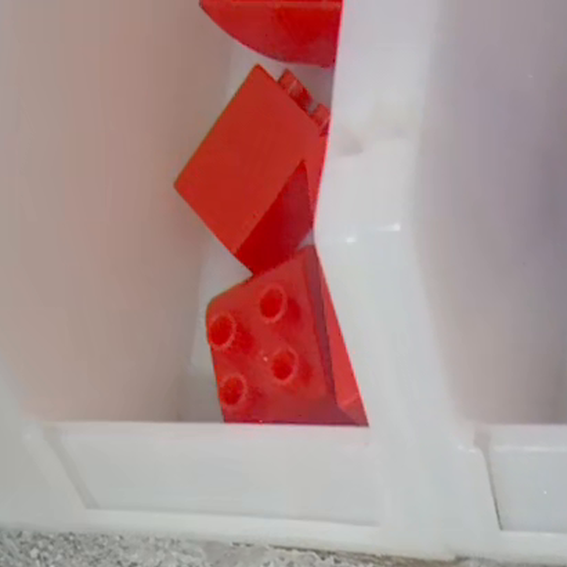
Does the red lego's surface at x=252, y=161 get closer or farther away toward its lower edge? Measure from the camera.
Closer
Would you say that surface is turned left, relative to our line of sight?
Yes
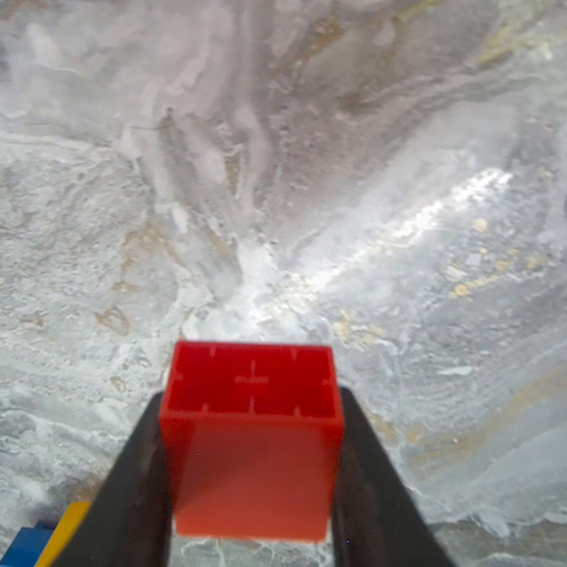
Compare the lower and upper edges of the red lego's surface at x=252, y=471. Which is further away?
Lower
